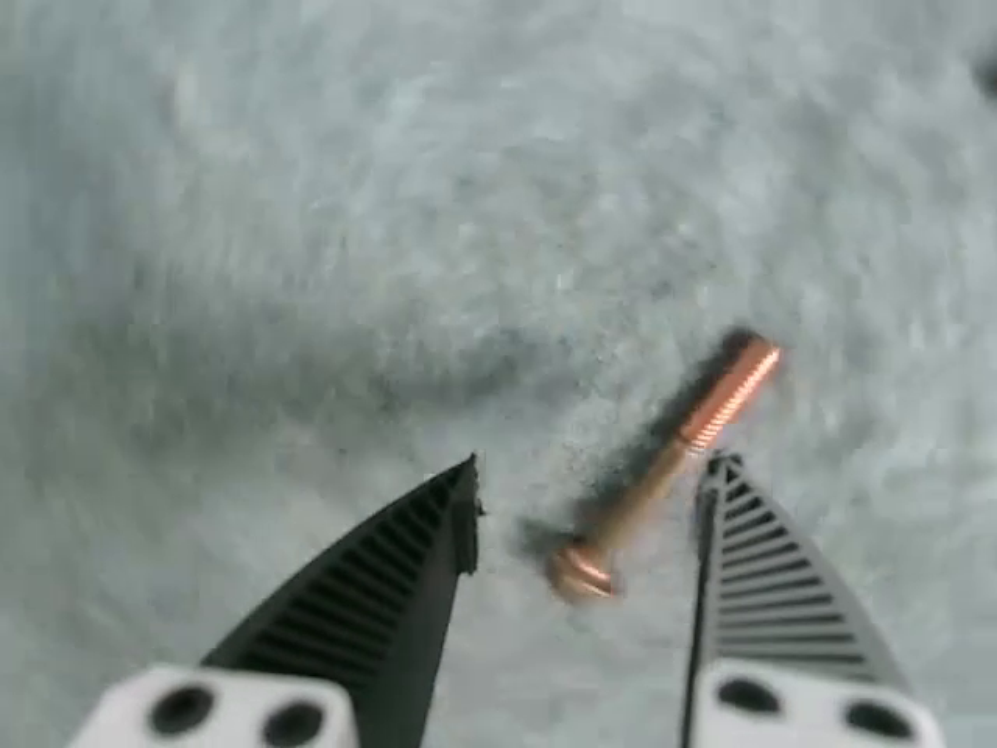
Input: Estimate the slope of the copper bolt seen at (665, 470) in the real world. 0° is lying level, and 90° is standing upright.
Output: 0 degrees.
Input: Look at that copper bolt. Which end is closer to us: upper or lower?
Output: Upper.
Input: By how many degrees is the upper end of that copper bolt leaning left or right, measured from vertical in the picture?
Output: Right by 40 degrees.
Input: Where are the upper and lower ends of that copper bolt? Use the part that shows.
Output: (772, 343) and (561, 595)
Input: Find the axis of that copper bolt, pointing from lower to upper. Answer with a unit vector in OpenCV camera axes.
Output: [0.53, -0.78, -0.34]
